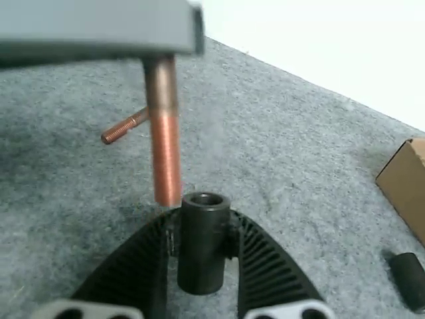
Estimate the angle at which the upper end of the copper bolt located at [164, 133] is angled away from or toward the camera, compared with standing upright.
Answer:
29 deg away.
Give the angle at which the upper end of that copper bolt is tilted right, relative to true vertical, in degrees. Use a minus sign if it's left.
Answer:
-12
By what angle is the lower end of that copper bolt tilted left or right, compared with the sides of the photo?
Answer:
3 deg right.
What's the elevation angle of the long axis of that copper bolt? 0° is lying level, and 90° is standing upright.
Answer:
59 deg.
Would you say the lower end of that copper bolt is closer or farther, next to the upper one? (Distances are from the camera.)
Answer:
Farther.
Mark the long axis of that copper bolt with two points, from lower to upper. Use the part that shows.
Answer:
[168, 207] and [159, 56]
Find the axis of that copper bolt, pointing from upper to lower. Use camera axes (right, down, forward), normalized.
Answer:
[0.02, 0.97, 0.24]
